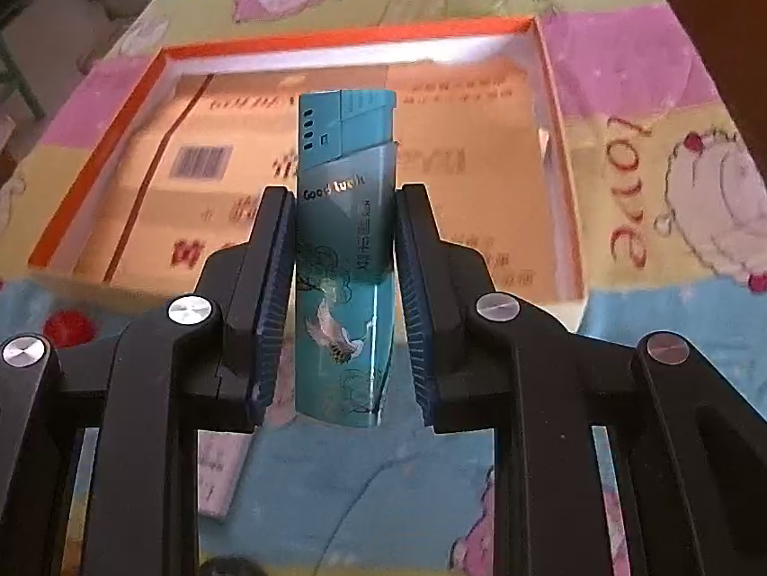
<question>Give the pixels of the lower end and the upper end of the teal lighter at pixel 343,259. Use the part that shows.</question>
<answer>344,426 and 343,89</answer>
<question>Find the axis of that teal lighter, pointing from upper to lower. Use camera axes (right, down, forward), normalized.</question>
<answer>(0.02, 1.00, -0.02)</answer>
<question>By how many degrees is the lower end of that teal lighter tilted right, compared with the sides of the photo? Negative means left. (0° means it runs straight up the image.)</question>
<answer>0</answer>
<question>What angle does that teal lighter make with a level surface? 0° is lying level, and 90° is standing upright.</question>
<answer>30°</answer>
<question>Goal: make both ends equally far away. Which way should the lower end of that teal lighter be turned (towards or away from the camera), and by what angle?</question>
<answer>turn it 5° away from the camera</answer>
